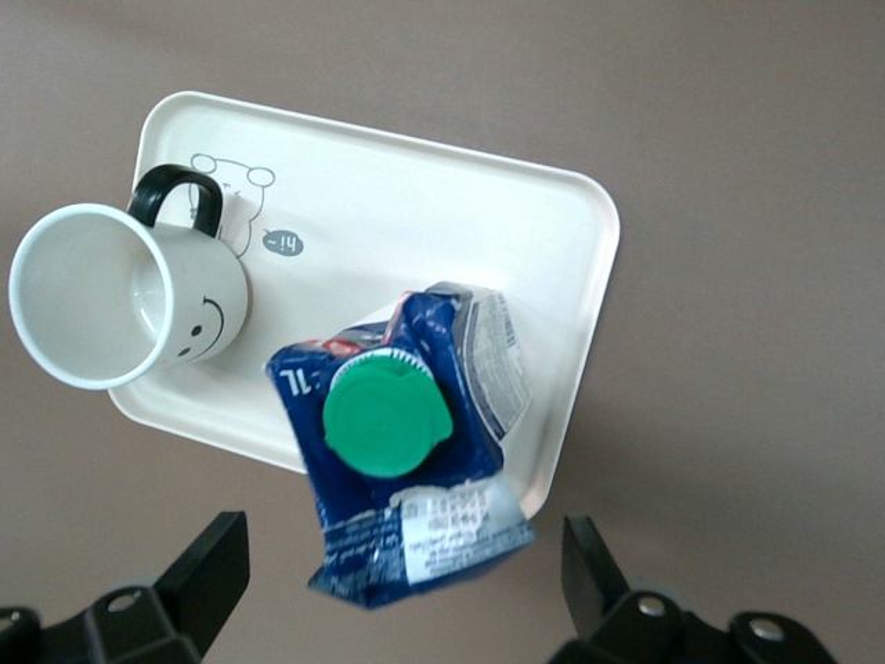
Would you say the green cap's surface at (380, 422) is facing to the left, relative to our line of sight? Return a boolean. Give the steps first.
Normal (right, down, forward): (-0.17, 0.09, -0.98)
Result: true
